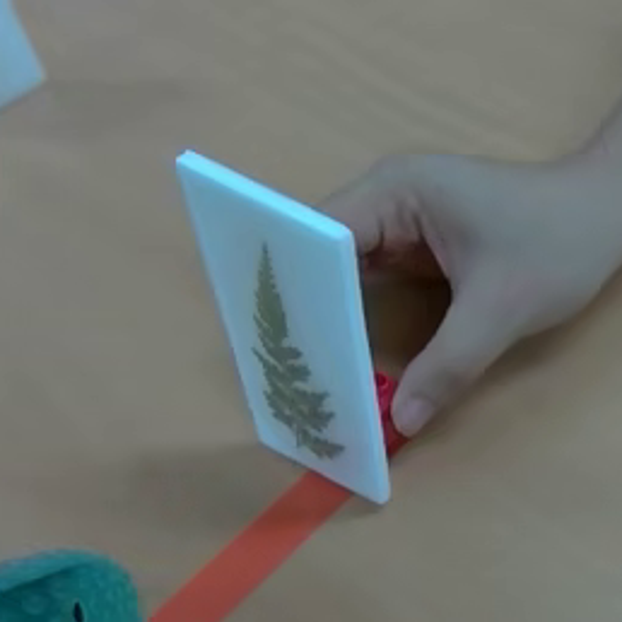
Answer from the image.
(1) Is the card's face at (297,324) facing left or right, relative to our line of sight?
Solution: left
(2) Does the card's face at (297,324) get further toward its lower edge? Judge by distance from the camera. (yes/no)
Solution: yes
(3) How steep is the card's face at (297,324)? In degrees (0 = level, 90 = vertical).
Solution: 85 deg
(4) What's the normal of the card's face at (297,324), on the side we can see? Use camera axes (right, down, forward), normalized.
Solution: (-0.64, 0.54, -0.55)
